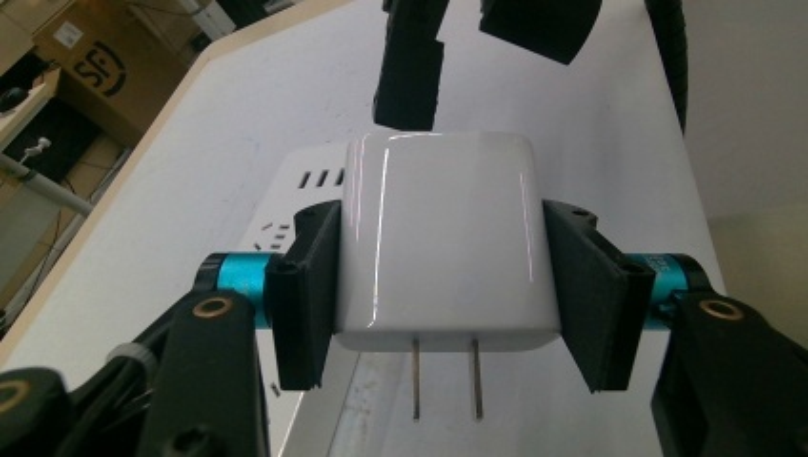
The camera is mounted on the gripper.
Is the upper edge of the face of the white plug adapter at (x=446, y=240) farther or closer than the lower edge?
Farther
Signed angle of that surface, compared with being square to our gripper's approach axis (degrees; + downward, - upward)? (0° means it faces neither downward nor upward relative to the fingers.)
-43
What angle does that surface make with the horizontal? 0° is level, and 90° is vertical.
25°
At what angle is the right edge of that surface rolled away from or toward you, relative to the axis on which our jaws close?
2° toward me
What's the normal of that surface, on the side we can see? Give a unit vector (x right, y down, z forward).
[-0.04, -0.44, -0.90]
